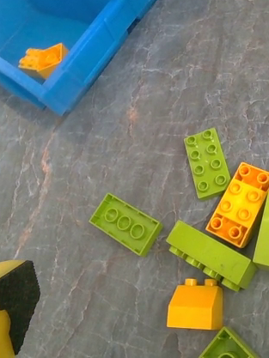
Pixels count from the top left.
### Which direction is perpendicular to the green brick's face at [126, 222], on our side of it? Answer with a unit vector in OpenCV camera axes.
x=-0.44, y=-0.36, z=-0.82

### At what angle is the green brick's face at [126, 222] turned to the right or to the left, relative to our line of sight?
28° to the left

